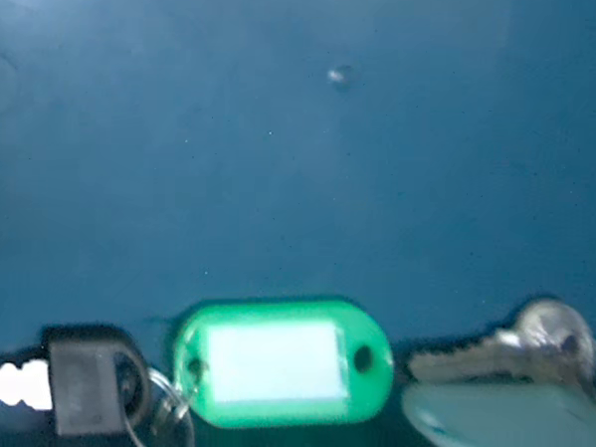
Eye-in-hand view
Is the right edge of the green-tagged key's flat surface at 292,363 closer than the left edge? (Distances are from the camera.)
No.
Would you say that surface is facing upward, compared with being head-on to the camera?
No.
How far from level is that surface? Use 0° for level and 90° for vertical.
9 degrees.
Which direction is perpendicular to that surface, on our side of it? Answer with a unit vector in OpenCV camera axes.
x=0.57, y=0.21, z=-0.80
